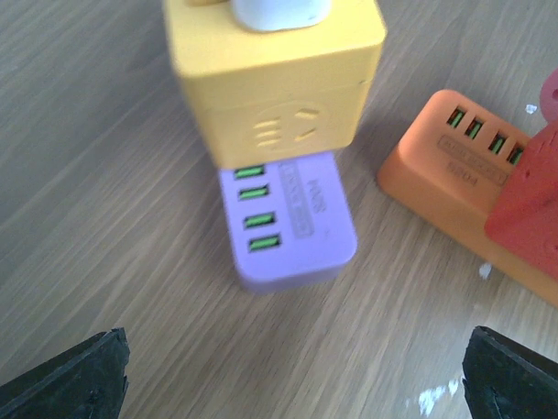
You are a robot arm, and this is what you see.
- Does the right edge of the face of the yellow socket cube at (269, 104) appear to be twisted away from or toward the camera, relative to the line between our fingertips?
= Away.
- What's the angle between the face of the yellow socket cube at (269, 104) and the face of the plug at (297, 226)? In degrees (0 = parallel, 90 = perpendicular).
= 88°.
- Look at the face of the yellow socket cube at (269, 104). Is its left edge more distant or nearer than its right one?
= Nearer.
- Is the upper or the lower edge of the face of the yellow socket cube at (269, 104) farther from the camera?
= Lower.
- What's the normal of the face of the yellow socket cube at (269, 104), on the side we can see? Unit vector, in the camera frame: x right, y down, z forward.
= [0.21, 0.91, -0.35]
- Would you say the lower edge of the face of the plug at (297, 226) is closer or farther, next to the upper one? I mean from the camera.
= Closer.
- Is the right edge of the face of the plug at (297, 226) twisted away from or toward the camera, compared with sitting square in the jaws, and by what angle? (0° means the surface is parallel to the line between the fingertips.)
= 5° away.
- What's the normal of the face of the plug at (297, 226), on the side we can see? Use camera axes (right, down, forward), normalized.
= [0.04, -0.33, -0.94]
